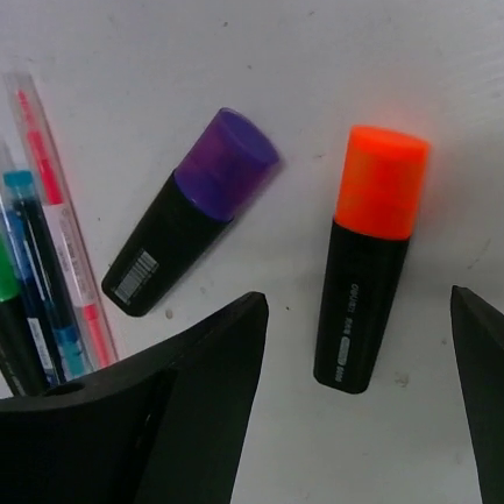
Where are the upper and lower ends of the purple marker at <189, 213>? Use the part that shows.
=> <257, 127> and <116, 307>
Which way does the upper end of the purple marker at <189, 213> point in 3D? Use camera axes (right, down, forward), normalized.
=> [0.53, -0.58, -0.62]
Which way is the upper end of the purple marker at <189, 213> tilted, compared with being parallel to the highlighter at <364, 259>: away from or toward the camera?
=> toward the camera
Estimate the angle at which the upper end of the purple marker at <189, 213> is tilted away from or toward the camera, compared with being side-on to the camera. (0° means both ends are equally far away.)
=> 42° toward the camera
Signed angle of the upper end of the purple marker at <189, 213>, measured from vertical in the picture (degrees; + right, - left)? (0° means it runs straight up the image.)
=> 38
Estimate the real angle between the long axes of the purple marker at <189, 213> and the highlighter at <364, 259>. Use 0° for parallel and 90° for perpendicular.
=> 33°
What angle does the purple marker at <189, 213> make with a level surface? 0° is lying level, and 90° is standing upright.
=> 3°
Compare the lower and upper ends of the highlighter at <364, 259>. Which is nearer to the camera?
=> the upper end
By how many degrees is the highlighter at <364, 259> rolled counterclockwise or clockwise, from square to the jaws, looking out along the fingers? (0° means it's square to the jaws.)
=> 12° clockwise
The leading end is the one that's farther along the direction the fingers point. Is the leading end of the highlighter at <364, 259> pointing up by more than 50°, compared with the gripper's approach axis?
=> yes
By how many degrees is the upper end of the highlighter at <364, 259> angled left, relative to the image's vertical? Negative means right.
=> -11
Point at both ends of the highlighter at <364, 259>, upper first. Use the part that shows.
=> <390, 130> and <338, 390>
